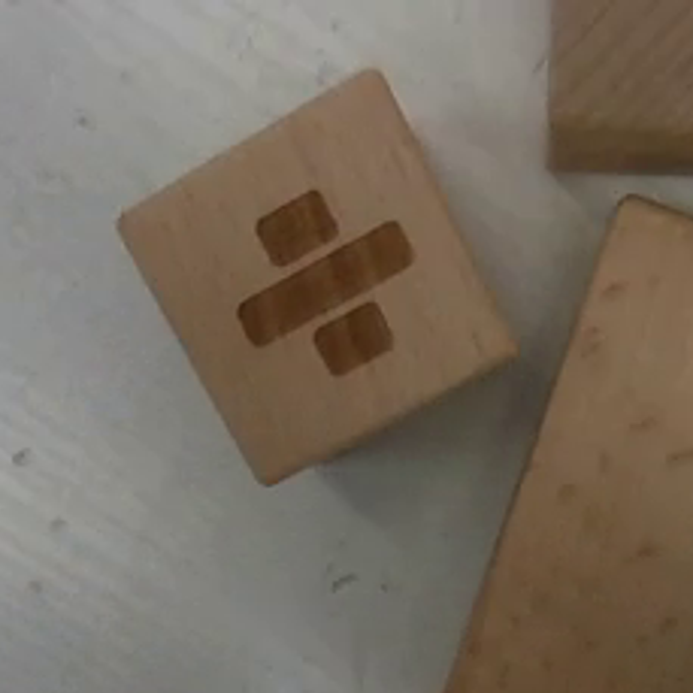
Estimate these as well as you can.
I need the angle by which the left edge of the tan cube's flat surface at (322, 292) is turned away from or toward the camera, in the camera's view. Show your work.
Normal (right, down, forward): [-0.14, -0.02, -0.99]
Result: Away from the camera by 9°.

